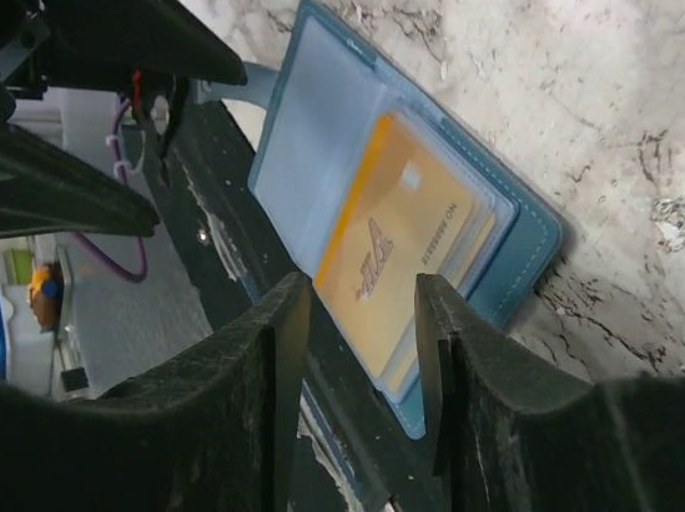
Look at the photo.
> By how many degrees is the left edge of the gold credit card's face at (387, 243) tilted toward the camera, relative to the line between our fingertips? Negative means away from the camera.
-50
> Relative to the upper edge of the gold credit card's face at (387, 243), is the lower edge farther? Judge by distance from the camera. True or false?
true
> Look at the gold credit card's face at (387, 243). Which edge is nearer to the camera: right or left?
right
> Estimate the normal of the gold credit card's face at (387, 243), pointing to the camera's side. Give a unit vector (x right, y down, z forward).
[-0.81, 0.11, -0.57]
